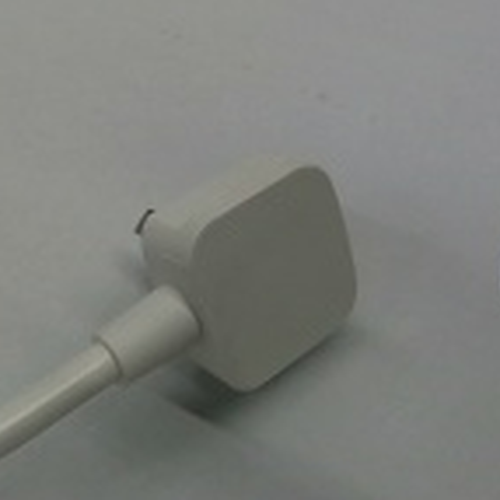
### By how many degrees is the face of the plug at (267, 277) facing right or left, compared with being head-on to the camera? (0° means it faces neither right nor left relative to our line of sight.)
Right by 43 deg

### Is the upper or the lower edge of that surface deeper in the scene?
The lower edge

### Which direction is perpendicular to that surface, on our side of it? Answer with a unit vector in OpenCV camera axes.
x=0.63, y=0.29, z=-0.72

